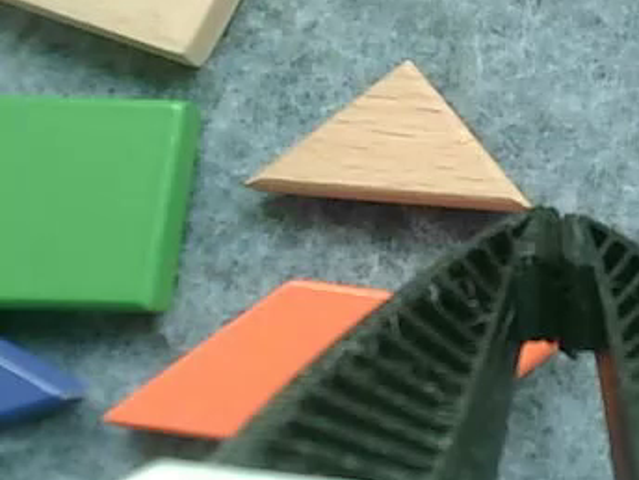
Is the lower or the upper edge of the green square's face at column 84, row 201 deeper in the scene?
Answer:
The upper edge.
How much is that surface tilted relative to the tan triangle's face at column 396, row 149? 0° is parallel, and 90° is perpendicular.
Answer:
1 deg.
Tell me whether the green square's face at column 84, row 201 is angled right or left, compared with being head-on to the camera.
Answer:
Left.
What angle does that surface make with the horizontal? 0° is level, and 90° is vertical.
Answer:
2 deg.
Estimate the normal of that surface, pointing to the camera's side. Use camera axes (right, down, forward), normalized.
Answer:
(-0.25, -0.13, -0.96)
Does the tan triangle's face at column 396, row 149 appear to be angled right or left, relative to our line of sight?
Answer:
Left.
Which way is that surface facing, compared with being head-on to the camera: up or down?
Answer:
Up.
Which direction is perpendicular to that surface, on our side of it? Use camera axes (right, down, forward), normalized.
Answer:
(-0.26, -0.11, -0.96)
